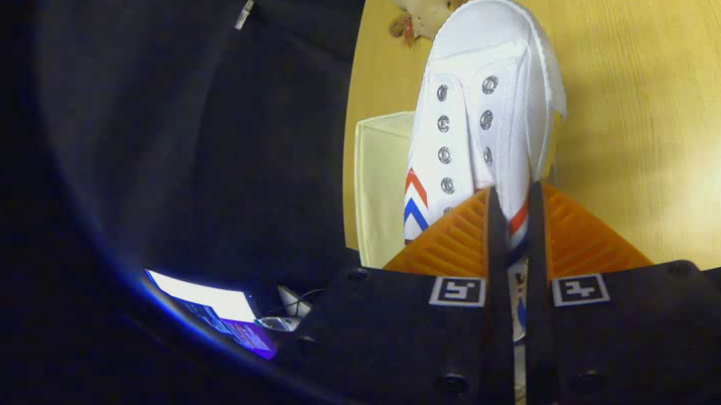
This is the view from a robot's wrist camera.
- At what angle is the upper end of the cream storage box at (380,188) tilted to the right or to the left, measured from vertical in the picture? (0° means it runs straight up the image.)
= 0°
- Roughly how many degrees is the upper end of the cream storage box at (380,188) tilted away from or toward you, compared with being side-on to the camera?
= 2° toward me
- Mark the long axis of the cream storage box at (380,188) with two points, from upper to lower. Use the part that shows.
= (384,108) and (383,268)
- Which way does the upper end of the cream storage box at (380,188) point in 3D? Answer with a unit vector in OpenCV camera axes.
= (0.05, -1.00, -0.08)
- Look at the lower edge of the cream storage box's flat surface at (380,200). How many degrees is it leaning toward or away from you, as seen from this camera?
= 4° away from me
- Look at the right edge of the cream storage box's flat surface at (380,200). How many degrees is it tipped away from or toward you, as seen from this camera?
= 27° away from me
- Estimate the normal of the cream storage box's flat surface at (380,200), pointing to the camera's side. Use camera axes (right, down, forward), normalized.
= (0.40, 0.07, -0.91)
